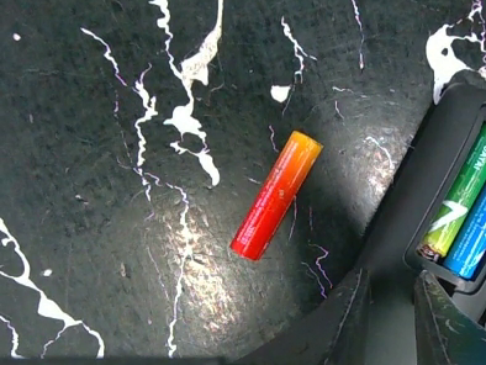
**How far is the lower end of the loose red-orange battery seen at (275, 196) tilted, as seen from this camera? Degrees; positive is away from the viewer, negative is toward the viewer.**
8

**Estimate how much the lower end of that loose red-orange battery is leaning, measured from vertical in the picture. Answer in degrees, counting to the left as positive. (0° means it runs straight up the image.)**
28

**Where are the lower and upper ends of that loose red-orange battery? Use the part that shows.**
(242, 257) and (307, 136)

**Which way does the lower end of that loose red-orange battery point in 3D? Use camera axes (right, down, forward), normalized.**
[-0.45, 0.88, 0.14]

